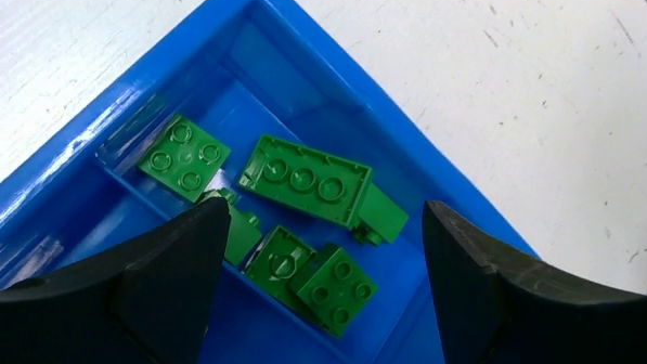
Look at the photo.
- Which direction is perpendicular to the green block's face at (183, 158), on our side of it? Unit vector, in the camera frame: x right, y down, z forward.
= [0.39, -0.06, -0.92]
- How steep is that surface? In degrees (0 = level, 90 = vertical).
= 1 degree
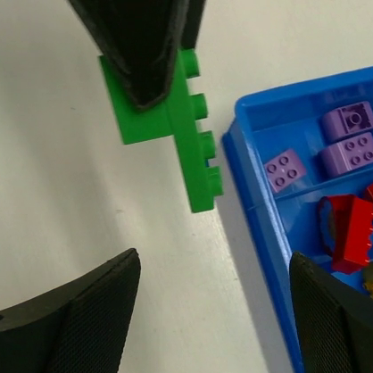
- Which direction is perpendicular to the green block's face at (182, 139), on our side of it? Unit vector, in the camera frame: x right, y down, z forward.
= [-0.08, 0.26, -0.96]
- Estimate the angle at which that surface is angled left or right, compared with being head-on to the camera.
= left by 5 degrees
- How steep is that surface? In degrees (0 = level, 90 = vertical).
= 27 degrees
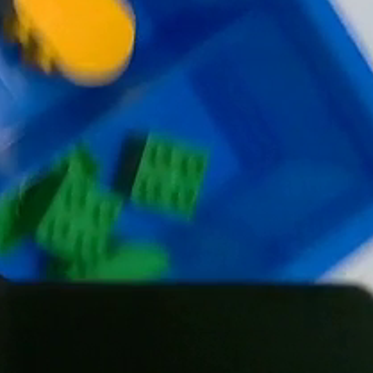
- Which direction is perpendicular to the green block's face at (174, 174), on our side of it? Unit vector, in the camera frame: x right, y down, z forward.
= [0.50, 0.21, -0.84]
